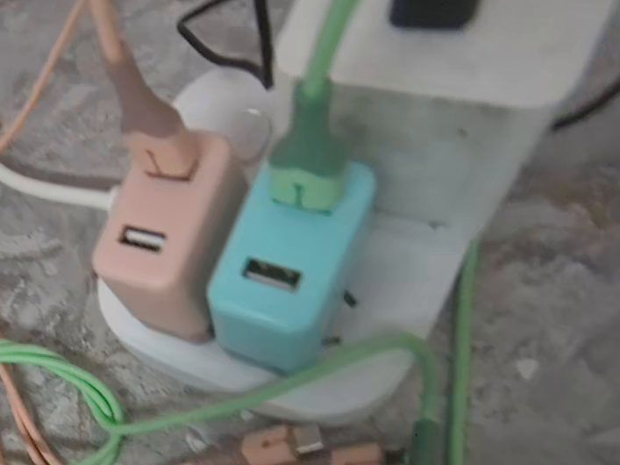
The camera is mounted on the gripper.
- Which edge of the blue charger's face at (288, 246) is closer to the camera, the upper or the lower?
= lower
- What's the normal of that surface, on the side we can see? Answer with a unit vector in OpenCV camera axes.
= x=0.02, y=-0.39, z=-0.92
